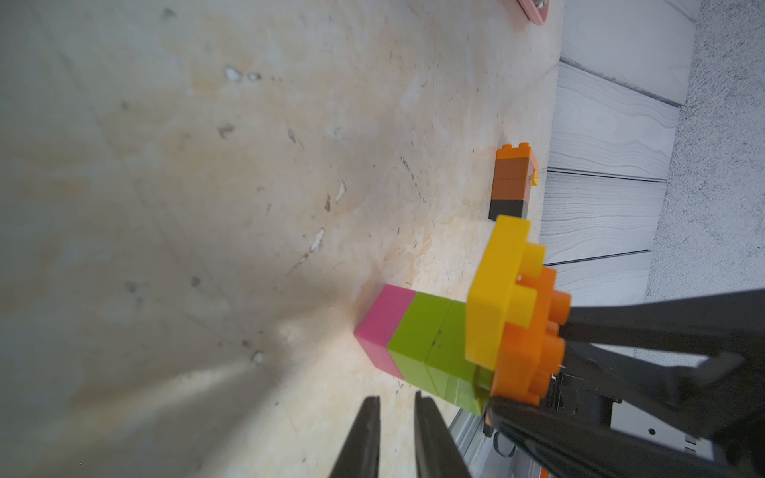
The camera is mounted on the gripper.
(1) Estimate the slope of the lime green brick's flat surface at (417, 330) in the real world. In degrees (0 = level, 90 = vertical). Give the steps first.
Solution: Normal (right, down, forward): [-0.32, -0.74, -0.59]
Up: [0.79, 0.11, -0.60]
Result: 89 deg.
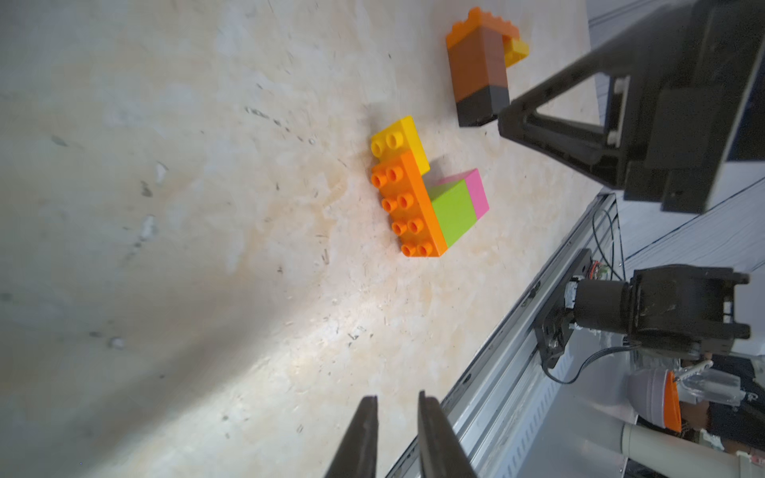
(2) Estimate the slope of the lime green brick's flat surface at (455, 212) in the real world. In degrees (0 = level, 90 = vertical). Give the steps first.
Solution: Normal (right, down, forward): [0.61, -0.02, -0.79]
Up: [0.60, -0.03, -0.80]
Result: 1 deg.
